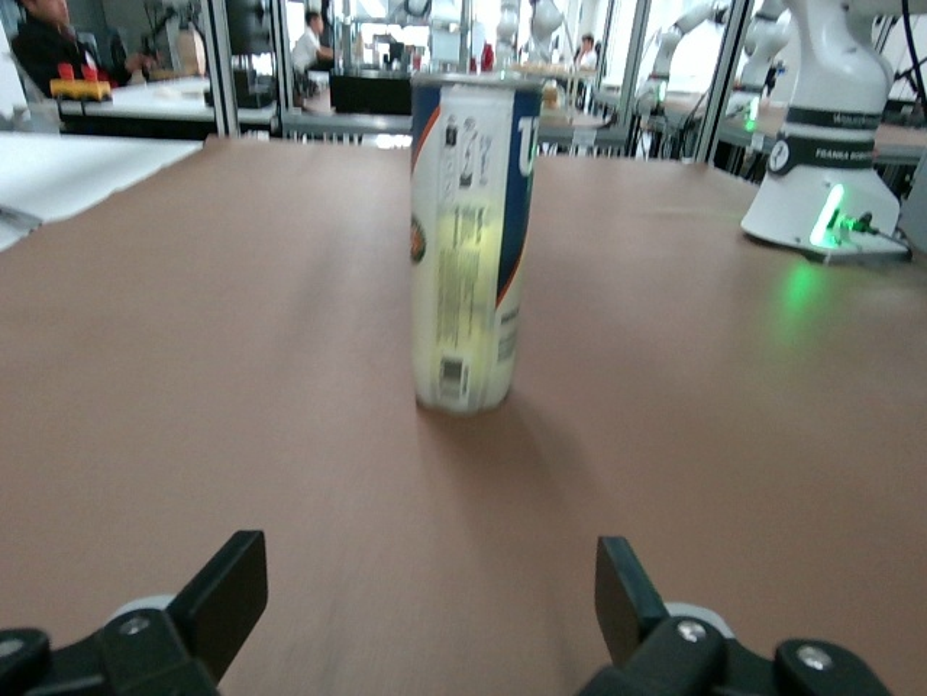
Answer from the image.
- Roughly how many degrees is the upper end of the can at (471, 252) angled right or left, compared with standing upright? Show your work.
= Ends: upper (478, 75); lower (465, 413)
Axis, lower to upper (right, down, forward): x=0.03, y=-0.87, z=-0.49
Up: x=0.05, y=-0.88, z=-0.47
Result: left by 1°
